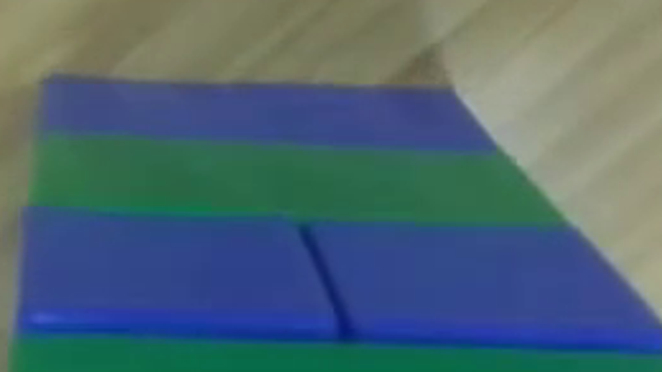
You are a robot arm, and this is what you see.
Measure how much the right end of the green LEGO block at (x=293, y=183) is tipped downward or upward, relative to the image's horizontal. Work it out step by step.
Ends: right (x=565, y=194); left (x=30, y=172)
Result: 2 degrees downward
